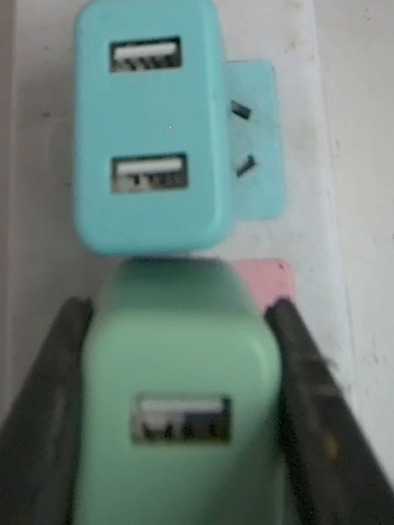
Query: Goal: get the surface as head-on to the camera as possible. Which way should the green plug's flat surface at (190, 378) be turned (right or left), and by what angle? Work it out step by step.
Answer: Normal (right, down, forward): [0.05, 0.26, -0.96]
Result: Turn it 2 degrees left.
